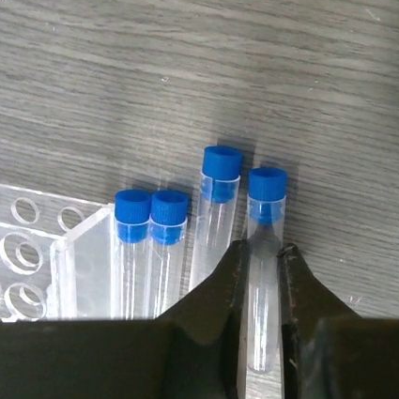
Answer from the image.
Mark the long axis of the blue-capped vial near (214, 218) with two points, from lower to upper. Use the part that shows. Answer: (199, 292) and (228, 147)
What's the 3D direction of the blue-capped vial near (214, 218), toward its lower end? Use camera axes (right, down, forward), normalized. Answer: (-0.14, 0.83, 0.54)
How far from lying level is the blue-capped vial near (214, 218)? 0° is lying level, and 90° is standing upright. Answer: 10°.
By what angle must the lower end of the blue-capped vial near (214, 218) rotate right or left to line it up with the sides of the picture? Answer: Turn it 11° right.
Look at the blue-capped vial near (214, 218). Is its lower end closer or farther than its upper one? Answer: Farther.
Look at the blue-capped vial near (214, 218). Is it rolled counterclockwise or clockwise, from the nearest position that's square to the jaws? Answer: Clockwise.
